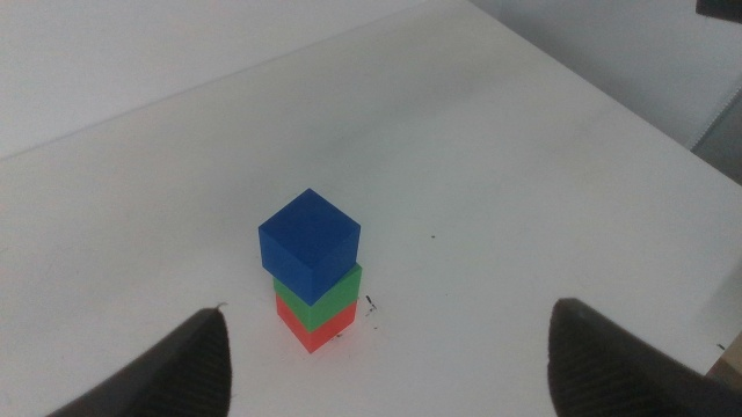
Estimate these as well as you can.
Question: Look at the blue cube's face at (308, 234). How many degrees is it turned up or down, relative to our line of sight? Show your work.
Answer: Normal (right, down, forward): x=0.08, y=-0.54, z=-0.84
Result: 30 degrees up

